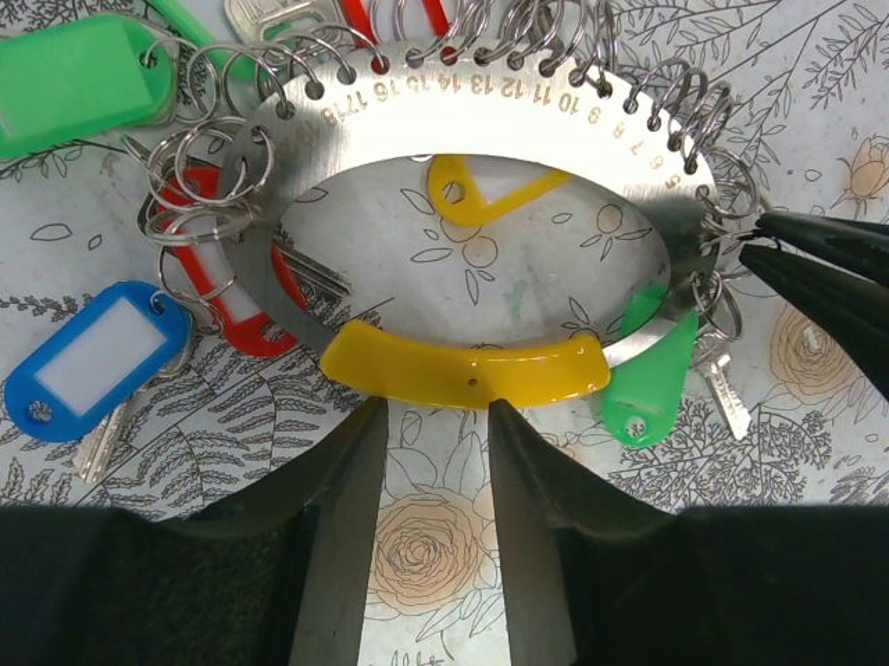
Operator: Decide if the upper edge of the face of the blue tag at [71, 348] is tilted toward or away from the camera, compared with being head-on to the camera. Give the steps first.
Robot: Normal (right, down, forward): (0.22, 0.22, -0.95)
Result: Toward
